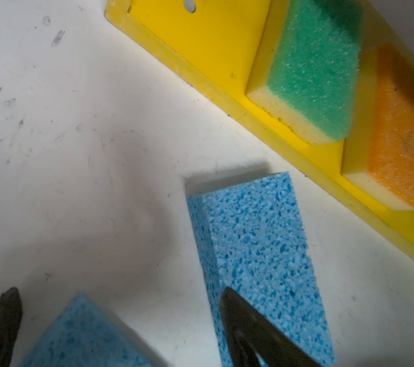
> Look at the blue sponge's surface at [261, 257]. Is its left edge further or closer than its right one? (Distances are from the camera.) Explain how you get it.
Normal (right, down, forward): (0.65, -0.10, -0.75)
Result: Closer
